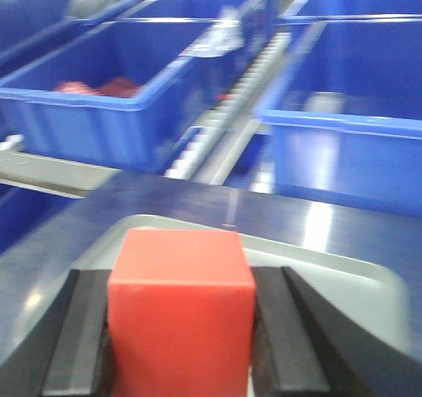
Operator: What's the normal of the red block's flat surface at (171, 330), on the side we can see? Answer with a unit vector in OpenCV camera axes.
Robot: [0.15, 0.35, -0.92]
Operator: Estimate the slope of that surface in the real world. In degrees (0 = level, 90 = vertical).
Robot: 80 degrees.
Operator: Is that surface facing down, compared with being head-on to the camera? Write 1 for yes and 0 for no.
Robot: 1
